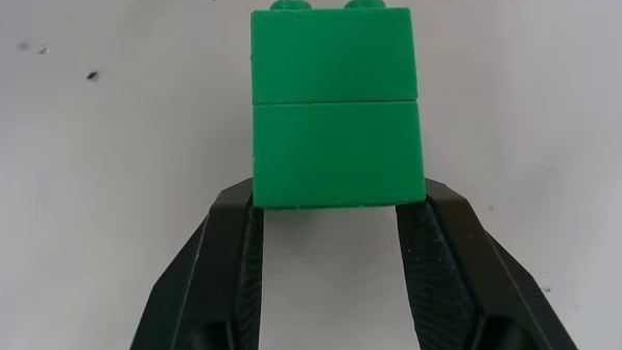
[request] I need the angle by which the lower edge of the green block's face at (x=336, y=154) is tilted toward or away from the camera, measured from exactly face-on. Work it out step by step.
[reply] Normal (right, down, forward): [0.00, -0.07, -1.00]
Result: 7 degrees toward.
